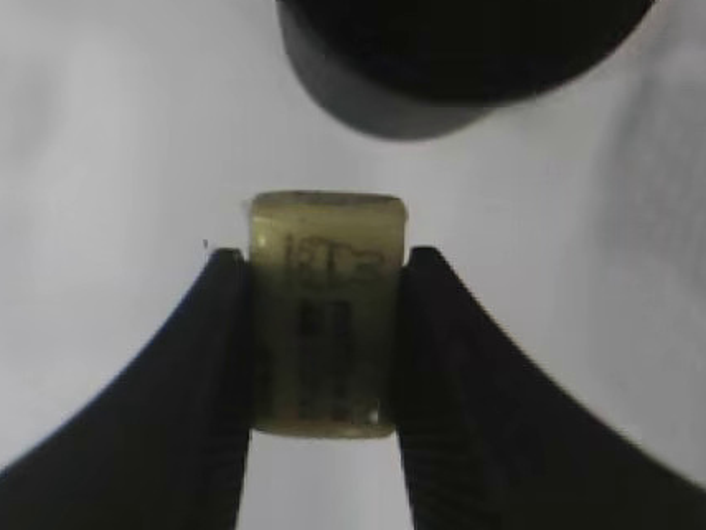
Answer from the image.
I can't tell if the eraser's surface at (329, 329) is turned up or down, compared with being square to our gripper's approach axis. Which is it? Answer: Up.
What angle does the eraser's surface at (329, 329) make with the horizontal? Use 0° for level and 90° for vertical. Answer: 17 degrees.
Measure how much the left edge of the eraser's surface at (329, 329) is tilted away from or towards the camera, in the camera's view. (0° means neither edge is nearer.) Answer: 3 degrees away.
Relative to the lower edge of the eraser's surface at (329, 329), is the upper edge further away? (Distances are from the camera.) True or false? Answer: False.
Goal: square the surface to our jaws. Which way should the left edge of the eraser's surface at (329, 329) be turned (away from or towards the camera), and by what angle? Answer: Turn it 4 degrees towards the camera.
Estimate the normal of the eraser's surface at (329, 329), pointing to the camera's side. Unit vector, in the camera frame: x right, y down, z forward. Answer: (-0.01, 0.39, -0.92)
